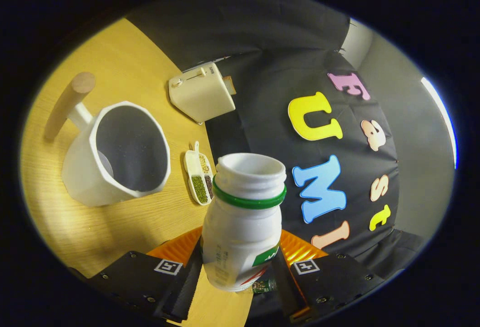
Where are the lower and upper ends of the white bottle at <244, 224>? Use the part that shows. <228, 291> and <257, 153>
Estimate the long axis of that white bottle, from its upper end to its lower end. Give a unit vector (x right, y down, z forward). [-0.13, 0.99, 0.11]
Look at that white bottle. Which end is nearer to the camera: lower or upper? Upper
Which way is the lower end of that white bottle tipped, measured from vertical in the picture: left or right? Left
